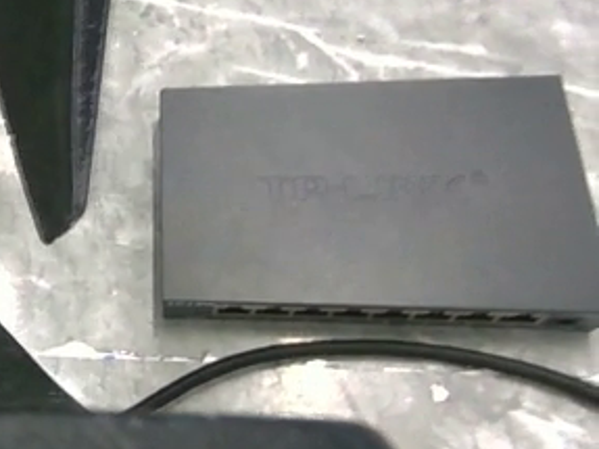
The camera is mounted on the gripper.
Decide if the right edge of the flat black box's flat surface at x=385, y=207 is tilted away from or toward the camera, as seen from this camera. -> Away.
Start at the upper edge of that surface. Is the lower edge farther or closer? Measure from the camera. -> Closer.
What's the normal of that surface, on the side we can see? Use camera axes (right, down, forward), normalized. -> (0.12, -0.37, -0.92)
